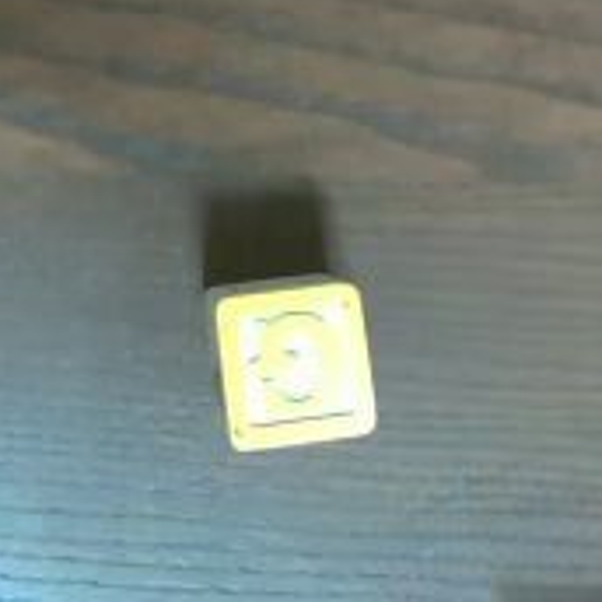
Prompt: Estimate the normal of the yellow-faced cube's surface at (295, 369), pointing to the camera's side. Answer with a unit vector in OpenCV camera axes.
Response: (0.17, 0.09, -0.98)

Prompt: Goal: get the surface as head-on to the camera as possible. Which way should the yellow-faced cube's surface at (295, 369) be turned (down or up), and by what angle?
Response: turn it 8 deg up

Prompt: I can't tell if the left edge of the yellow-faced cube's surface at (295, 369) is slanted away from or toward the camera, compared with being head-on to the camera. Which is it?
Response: toward

